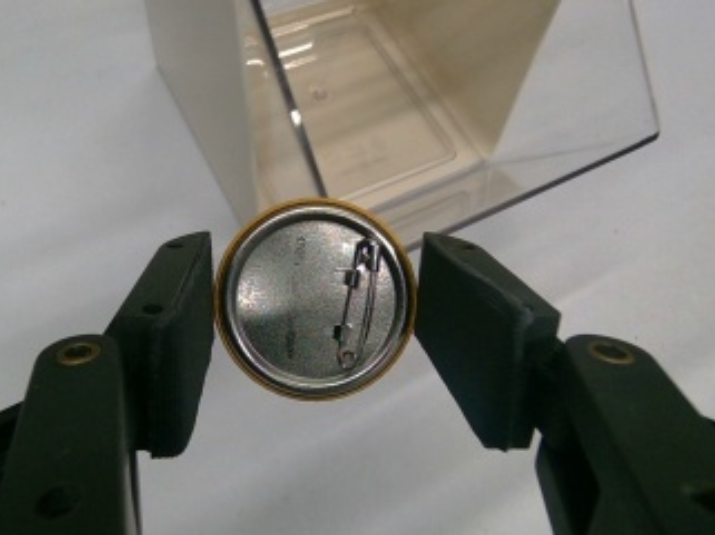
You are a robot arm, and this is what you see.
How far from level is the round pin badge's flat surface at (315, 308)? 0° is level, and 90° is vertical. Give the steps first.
Normal (right, down, forward): (0.16, -0.01, -0.99)
Up: (0.22, -0.38, -0.90)
Result: 22 deg.
